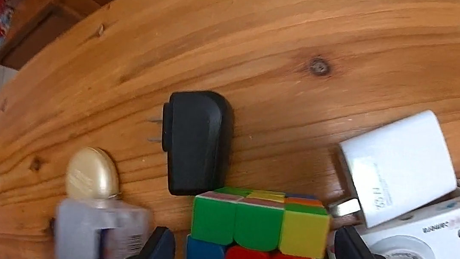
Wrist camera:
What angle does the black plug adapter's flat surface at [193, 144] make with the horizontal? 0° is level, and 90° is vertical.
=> 4 deg
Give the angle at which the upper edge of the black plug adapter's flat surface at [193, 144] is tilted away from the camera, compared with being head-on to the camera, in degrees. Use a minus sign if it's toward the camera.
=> 4
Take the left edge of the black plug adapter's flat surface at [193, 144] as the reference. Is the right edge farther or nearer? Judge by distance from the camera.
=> nearer
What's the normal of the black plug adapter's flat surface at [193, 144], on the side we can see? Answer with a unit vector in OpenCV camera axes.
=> (-0.23, -0.12, -0.97)
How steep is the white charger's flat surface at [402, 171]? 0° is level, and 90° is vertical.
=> 0 deg
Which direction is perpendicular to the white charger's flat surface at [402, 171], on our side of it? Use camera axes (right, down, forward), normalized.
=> (-0.29, -0.15, -0.95)
